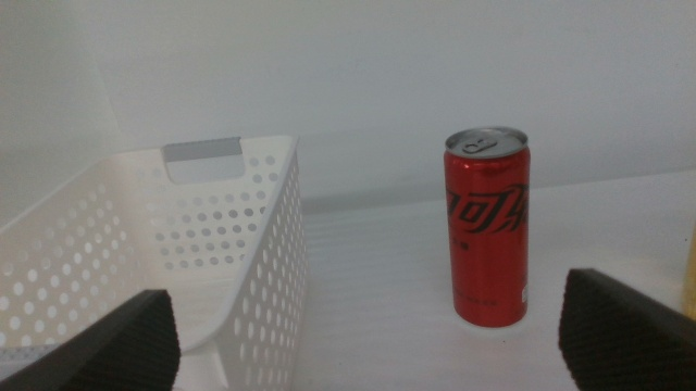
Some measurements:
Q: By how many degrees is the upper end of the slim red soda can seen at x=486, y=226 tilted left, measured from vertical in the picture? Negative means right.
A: 1
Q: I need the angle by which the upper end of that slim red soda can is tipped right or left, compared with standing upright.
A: 0 degrees.
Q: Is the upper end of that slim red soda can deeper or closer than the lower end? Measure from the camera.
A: Closer.
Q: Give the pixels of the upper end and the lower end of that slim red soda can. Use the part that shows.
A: x=485, y=128 and x=488, y=326
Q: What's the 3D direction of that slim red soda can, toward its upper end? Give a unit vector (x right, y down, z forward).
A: [-0.14, -0.88, -0.45]
